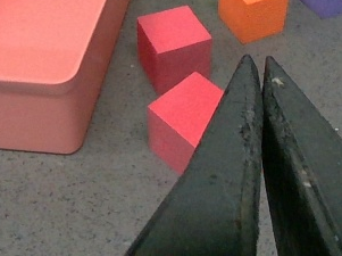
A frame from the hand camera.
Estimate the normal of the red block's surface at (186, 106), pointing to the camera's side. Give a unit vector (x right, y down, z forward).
(0.00, -0.62, -0.79)
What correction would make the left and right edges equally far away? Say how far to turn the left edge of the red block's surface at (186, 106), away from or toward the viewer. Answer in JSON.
{"turn": "away", "degrees": 2}
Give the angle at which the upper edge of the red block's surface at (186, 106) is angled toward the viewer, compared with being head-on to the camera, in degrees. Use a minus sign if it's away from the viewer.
-41
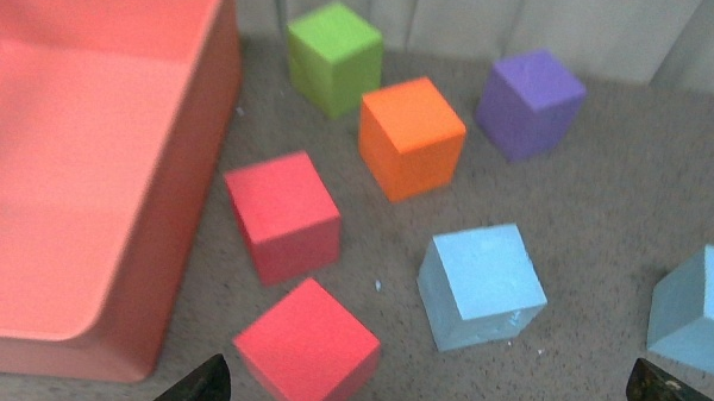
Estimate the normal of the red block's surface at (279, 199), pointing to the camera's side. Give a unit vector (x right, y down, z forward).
(0.05, -0.63, -0.78)
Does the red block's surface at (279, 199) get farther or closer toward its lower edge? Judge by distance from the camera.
Closer
